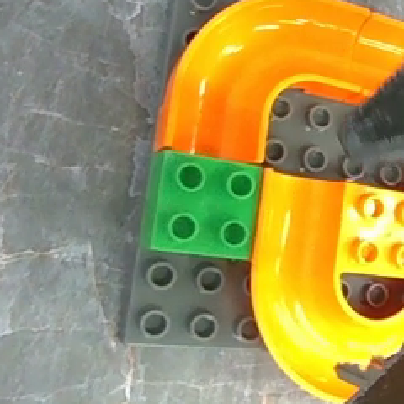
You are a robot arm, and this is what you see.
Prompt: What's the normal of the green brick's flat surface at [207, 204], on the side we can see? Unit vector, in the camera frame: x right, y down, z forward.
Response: x=0.22, y=-0.01, z=-0.98

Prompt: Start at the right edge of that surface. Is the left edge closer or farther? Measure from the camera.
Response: closer

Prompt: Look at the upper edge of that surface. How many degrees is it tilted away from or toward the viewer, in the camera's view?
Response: 0°

